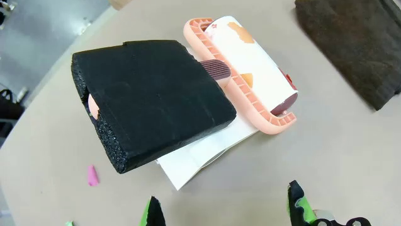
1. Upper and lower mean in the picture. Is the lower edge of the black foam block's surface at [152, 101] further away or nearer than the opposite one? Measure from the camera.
Nearer
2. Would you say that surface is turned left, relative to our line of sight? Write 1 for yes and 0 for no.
0
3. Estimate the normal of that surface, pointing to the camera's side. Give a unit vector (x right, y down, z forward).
x=0.43, y=-0.50, z=-0.75
